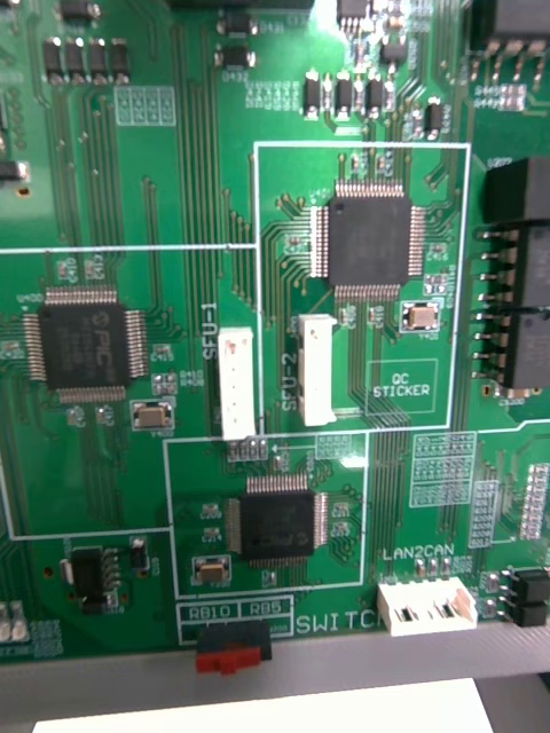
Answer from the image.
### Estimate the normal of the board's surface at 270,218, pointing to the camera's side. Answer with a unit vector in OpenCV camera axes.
[0.10, 0.23, -0.97]

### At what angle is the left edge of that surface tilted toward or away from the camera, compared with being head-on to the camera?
5 degrees toward

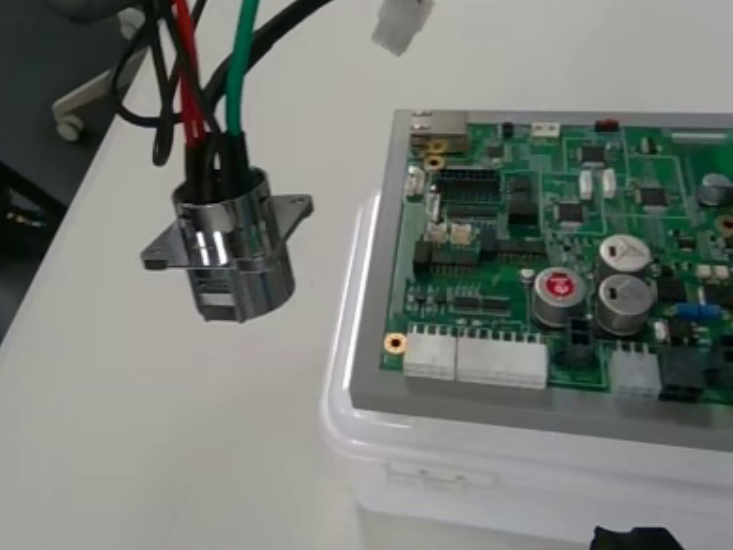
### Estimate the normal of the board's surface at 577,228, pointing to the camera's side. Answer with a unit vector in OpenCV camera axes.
[-0.12, -0.61, -0.78]

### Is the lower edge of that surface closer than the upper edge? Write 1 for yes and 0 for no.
1

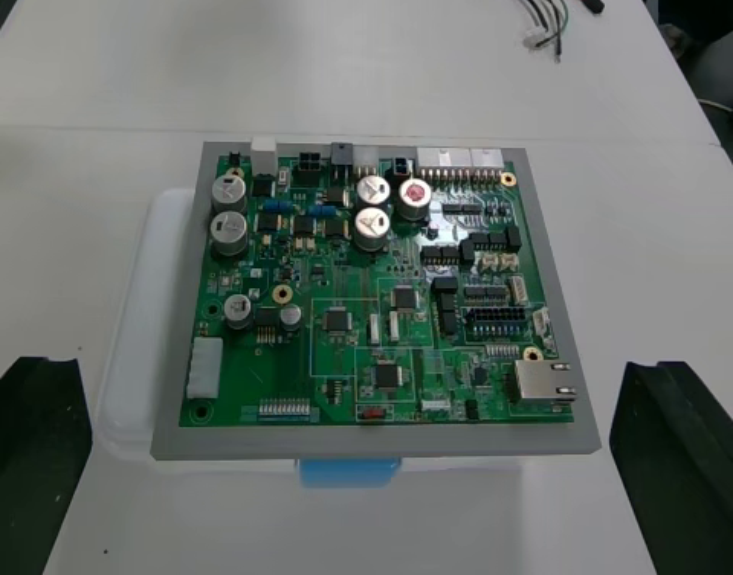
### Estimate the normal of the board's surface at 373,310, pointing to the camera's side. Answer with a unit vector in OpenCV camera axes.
[0.08, -0.39, -0.92]

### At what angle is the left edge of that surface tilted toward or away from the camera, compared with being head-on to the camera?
5 degrees toward

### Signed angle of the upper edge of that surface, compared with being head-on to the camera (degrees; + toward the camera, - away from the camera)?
-21

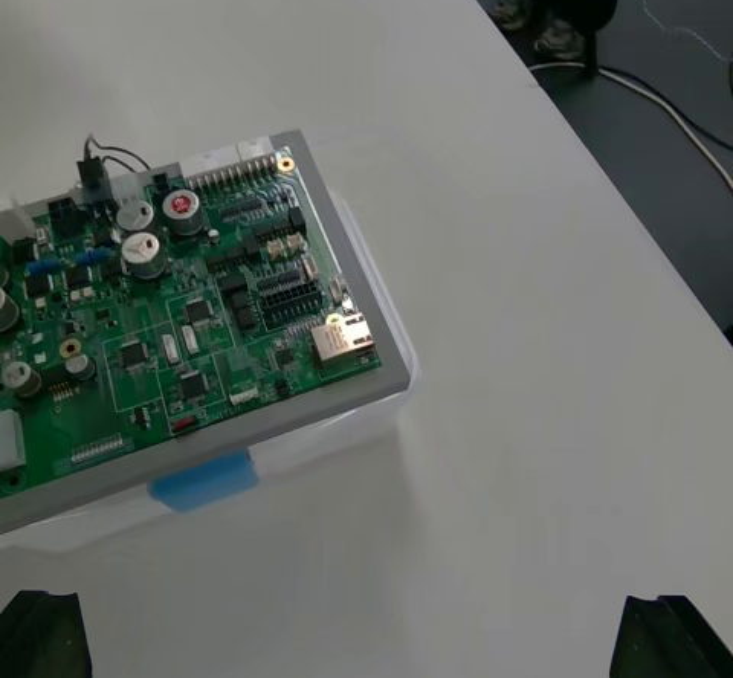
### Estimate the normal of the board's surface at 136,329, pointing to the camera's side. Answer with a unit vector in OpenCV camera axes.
[0.02, -0.41, -0.91]

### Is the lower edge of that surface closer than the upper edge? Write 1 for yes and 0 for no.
1

